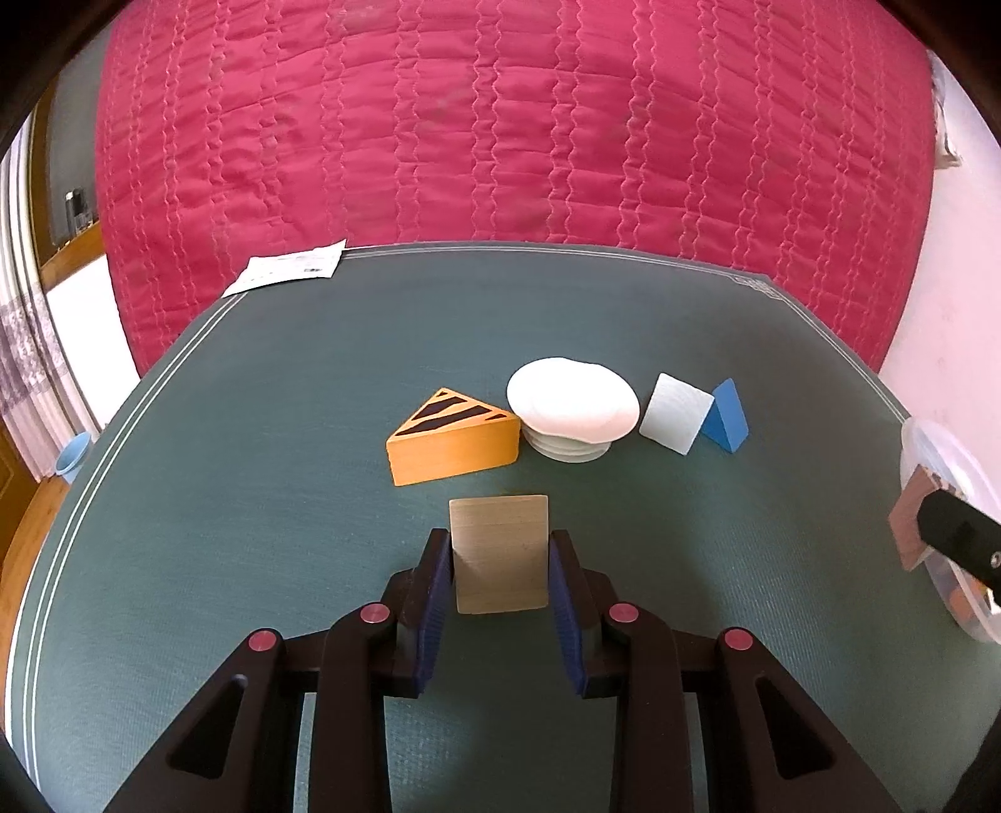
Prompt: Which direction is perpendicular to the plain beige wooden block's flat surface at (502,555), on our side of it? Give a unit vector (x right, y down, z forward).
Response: (0.04, -0.03, -1.00)

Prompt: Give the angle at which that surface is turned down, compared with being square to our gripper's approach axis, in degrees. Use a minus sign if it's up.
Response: -12

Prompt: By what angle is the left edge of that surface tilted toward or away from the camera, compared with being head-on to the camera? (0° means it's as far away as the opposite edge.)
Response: Toward by 3 degrees

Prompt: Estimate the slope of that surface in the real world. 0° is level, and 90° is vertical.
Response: 48 degrees

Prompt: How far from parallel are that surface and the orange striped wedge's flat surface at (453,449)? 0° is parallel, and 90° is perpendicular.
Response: 43 degrees

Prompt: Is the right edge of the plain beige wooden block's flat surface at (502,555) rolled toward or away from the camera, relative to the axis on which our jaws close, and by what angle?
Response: Away by 1 degree

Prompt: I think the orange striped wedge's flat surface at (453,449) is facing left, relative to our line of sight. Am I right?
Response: No

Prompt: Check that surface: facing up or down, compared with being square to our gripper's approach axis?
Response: Down

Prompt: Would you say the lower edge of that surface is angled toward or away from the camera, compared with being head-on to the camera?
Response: Away

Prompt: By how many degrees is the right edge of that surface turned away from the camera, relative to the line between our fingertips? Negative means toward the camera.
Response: 17

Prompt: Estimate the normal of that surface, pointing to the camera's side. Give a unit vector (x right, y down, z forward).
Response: (0.30, 0.60, -0.74)

